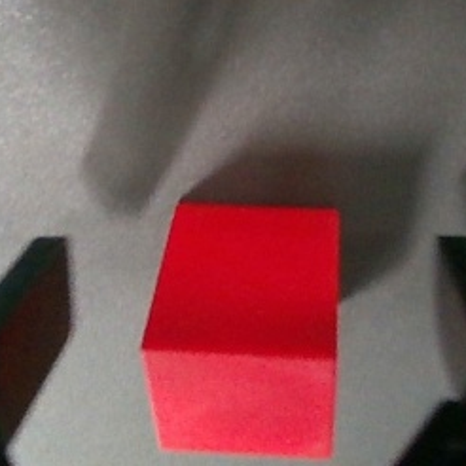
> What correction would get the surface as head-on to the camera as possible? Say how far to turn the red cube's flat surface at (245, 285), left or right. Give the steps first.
Normal (right, down, forward): x=-0.06, y=-0.65, z=-0.76
Result: turn it 4° right
